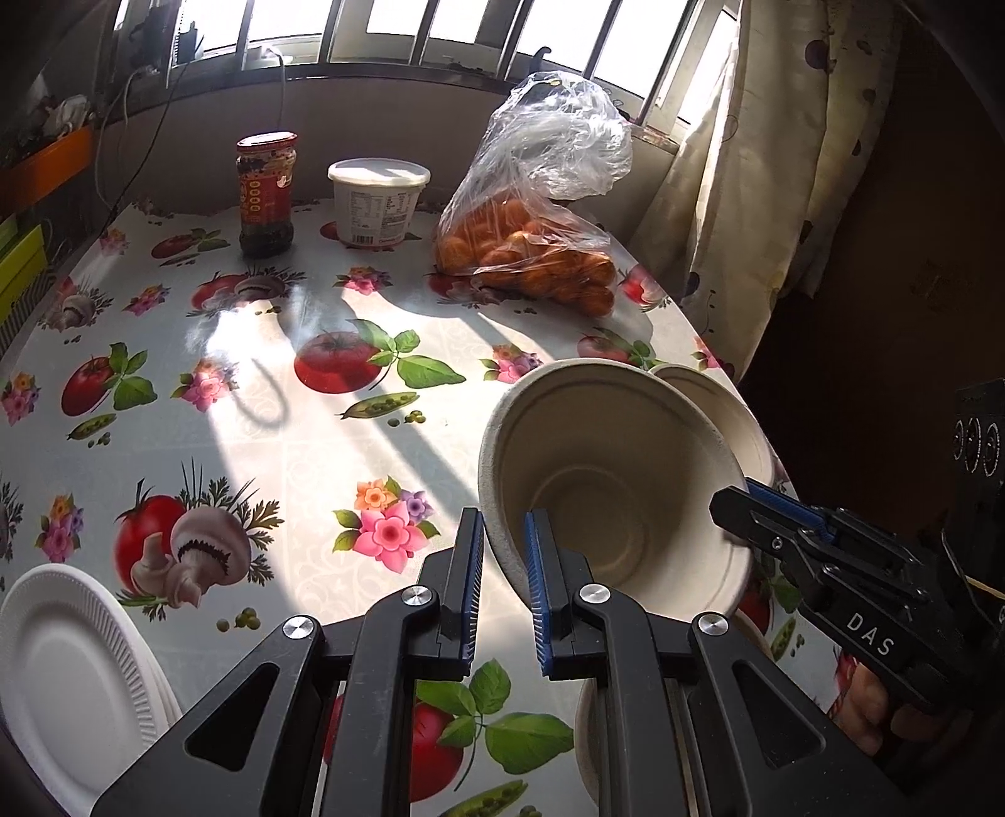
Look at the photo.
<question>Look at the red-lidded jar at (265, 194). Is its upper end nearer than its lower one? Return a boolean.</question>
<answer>true</answer>
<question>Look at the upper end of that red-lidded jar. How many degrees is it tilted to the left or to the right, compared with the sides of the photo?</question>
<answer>0°</answer>
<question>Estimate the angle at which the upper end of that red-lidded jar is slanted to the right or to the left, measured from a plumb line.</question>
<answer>0°</answer>
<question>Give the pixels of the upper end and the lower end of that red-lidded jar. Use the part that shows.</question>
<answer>(267, 133) and (267, 256)</answer>
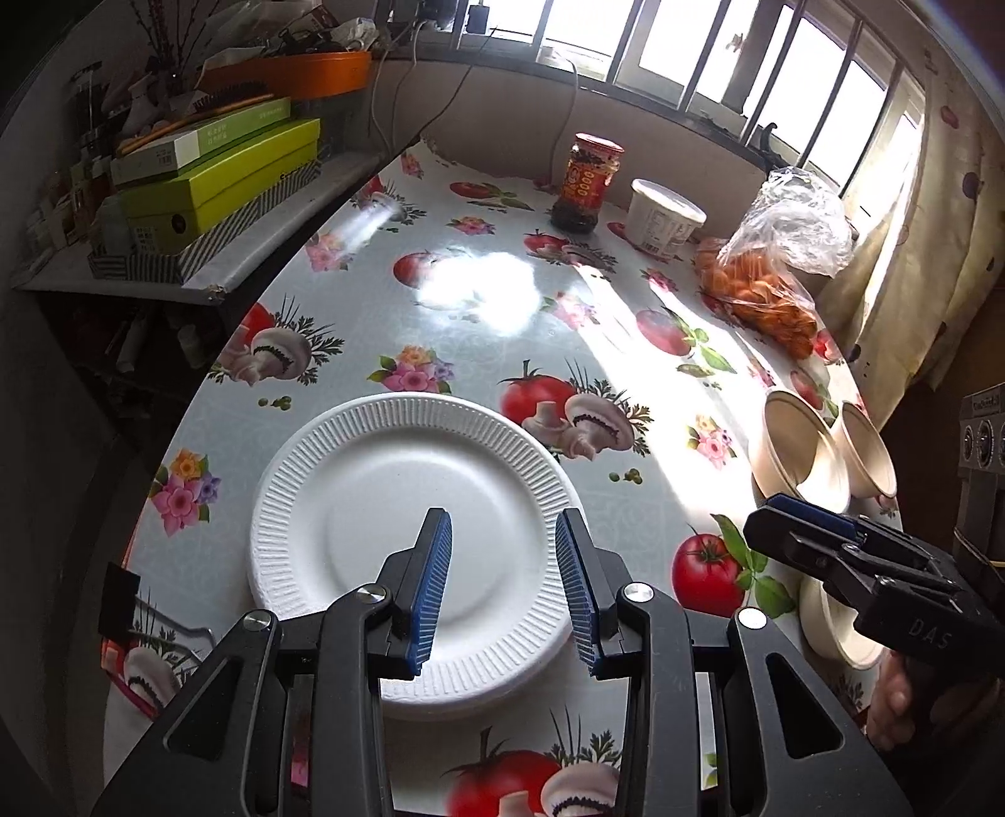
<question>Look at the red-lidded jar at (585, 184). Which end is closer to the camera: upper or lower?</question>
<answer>the upper end</answer>
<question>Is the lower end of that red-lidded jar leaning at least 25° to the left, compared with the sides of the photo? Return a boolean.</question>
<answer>false</answer>
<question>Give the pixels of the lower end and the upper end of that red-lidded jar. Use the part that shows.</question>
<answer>(571, 233) and (599, 137)</answer>
